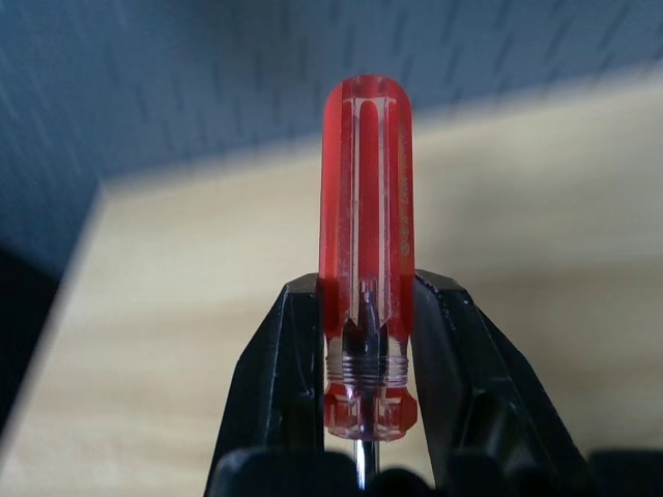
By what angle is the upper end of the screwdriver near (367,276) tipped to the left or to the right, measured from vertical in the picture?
0°.
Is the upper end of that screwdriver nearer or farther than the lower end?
Farther.
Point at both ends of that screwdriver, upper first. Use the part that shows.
(367,75) and (365,488)
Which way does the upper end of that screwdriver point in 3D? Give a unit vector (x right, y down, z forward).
x=0.02, y=-0.97, z=0.22
